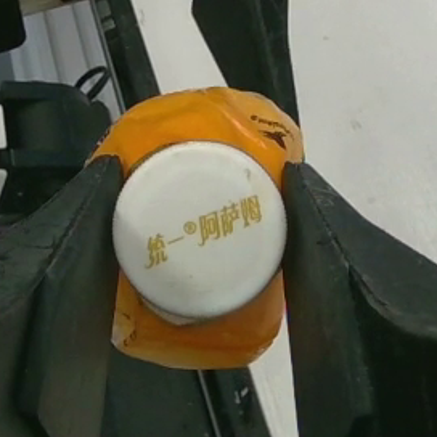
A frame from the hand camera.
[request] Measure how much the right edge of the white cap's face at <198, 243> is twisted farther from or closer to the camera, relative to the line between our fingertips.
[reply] 2 degrees closer to the camera
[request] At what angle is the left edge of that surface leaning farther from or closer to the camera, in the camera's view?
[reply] 3 degrees farther from the camera
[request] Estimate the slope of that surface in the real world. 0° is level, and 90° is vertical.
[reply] 24 degrees
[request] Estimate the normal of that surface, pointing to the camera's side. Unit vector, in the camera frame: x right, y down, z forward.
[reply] [-0.02, -0.02, -1.00]
